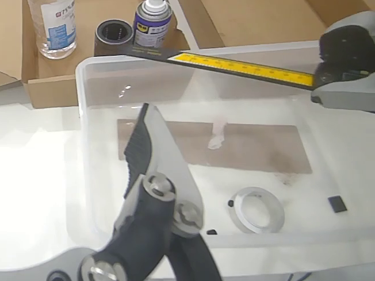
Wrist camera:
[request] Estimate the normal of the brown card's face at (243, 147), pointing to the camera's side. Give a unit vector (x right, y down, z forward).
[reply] (0.29, -0.44, -0.85)
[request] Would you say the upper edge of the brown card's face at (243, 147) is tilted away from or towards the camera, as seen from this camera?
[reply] away from the camera
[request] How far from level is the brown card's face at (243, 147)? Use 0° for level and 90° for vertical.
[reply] 0°
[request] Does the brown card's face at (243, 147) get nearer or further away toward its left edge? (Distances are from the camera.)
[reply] nearer
